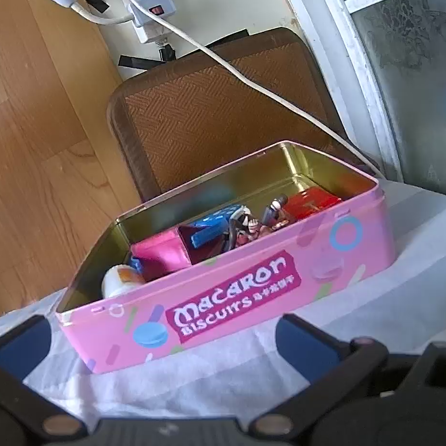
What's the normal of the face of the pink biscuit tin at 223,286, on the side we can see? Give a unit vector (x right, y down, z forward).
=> x=0.09, y=0.32, z=-0.94
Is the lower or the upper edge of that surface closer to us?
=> upper
